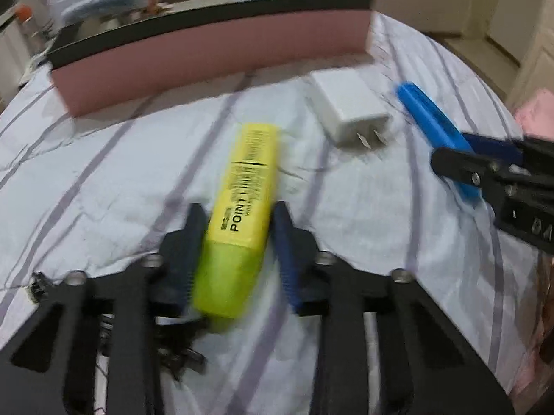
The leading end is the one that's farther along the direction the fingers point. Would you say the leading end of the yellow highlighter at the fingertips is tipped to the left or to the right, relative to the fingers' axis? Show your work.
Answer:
Ends: upper [261, 123]; lower [216, 315]
Axis, lower to upper (right, down, forward): (0.13, -0.88, 0.45)
Fingers: (-0.16, -0.49, 0.86)
Result: to the right
